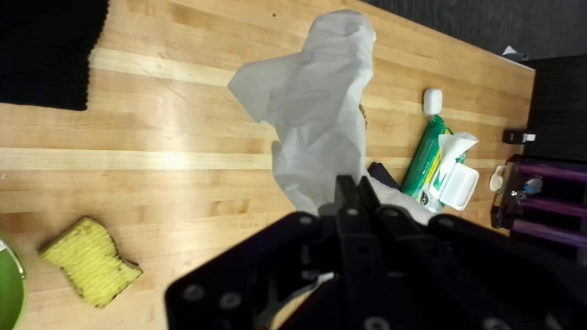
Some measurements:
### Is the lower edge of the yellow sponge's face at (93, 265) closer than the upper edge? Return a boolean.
false

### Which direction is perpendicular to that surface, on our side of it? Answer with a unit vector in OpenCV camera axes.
x=0.55, y=0.15, z=-0.82

